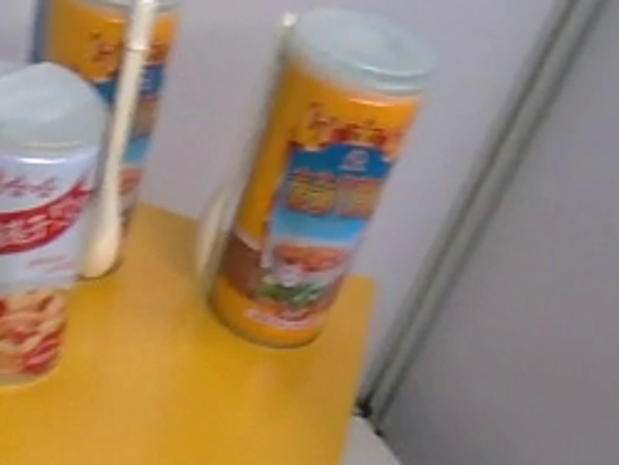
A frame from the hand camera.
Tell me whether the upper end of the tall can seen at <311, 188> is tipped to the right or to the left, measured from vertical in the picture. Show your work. Ends: upper <380, 17>; lower <251, 339>
Result: right
